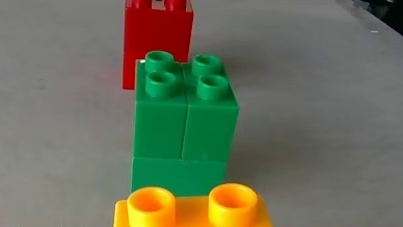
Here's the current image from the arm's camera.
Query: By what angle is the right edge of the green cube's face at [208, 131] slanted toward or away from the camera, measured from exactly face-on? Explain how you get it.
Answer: Normal (right, down, forward): [0.10, 0.52, -0.85]
Result: away by 7 degrees
